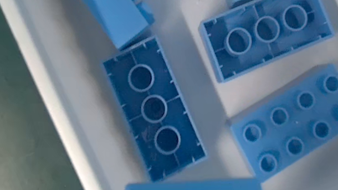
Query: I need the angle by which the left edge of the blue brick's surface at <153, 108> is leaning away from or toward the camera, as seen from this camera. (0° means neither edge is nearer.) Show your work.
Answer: Normal (right, down, forward): x=0.06, y=-0.02, z=-1.00
Result: Toward by 1°.
